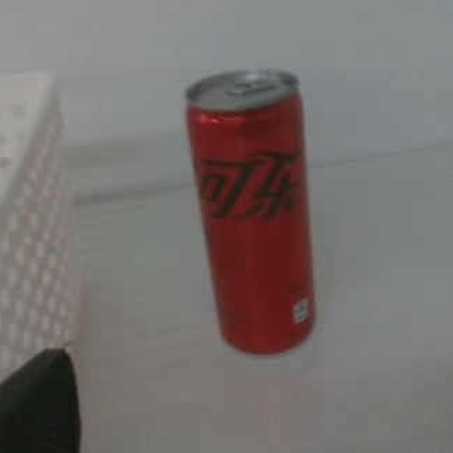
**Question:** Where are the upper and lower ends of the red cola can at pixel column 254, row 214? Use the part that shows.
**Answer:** column 236, row 71 and column 271, row 354

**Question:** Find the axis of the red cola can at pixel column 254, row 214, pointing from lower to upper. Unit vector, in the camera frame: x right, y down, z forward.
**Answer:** x=-0.13, y=-0.85, z=-0.52

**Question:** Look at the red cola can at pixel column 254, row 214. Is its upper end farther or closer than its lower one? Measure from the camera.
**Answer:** closer

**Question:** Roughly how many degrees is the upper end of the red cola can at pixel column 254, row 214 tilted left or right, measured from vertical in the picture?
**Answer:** 7° left

